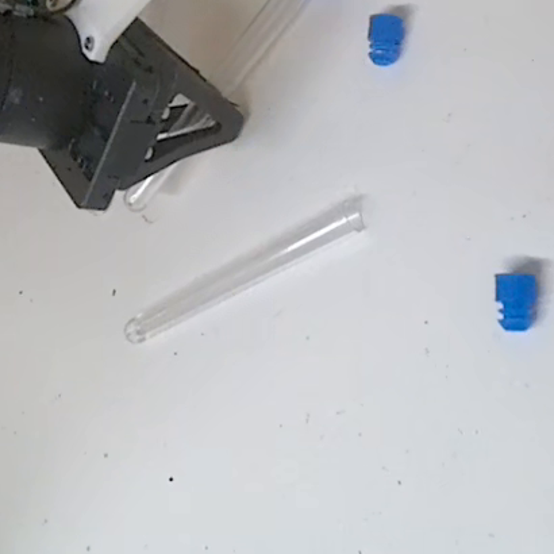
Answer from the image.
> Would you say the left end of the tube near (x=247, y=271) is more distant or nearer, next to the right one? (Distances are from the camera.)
More distant
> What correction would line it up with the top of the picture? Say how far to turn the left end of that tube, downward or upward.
Turn it 28 deg upward
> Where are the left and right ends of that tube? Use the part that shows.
(x=125, y=335) and (x=366, y=208)
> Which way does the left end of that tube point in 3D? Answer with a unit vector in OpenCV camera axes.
(-0.78, 0.37, 0.50)
